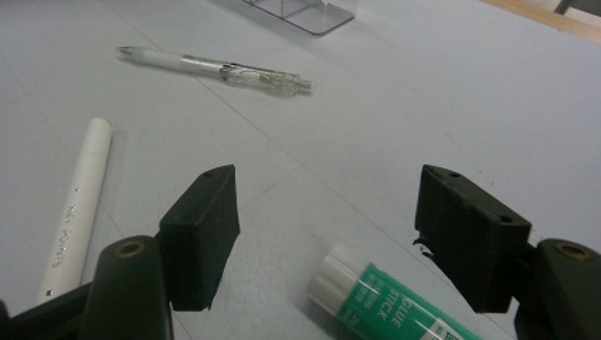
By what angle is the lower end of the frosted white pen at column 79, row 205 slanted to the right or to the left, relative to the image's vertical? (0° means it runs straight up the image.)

14° left

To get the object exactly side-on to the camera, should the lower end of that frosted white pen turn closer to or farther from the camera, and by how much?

turn it 34° farther from the camera

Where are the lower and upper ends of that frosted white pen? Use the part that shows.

column 54, row 302 and column 101, row 119

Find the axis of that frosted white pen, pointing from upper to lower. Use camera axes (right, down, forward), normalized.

[0.21, 0.77, -0.60]

